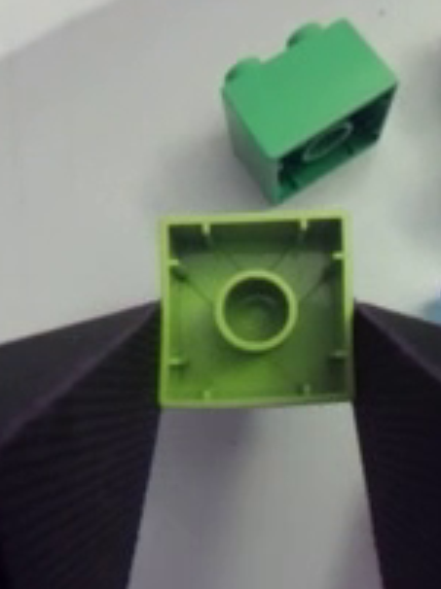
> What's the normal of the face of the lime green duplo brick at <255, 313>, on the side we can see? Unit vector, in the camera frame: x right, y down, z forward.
x=-0.03, y=-0.04, z=-1.00
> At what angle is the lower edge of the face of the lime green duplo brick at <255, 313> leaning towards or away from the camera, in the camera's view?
1° towards
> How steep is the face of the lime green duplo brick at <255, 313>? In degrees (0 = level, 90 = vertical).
8°
